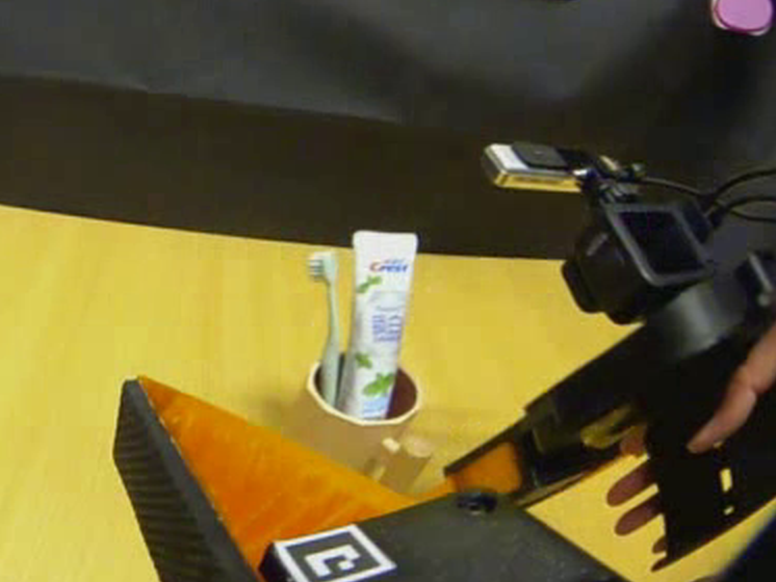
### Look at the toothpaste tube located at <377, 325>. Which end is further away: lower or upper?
The lower end

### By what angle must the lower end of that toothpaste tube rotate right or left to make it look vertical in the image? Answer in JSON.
{"turn": "right", "degrees": 8}

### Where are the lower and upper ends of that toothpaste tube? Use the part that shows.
<360, 418> and <387, 231>

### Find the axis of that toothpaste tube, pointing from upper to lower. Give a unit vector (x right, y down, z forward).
[-0.06, 0.99, 0.14]

